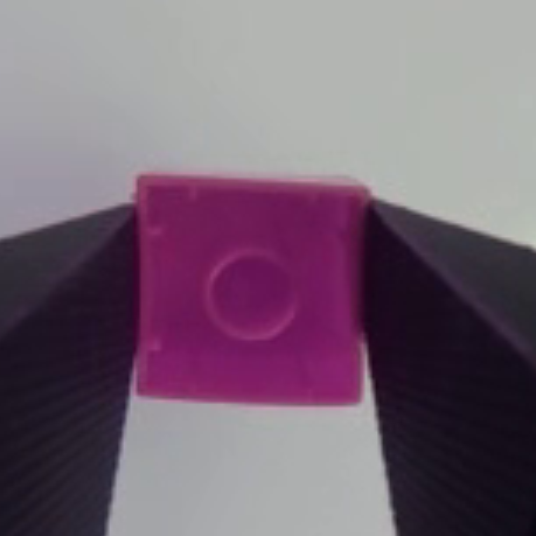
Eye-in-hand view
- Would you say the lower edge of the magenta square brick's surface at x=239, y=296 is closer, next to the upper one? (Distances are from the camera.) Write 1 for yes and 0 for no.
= 0
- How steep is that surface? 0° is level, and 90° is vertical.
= 16°.
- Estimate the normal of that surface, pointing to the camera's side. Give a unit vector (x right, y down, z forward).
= [0.01, 0.30, -0.96]
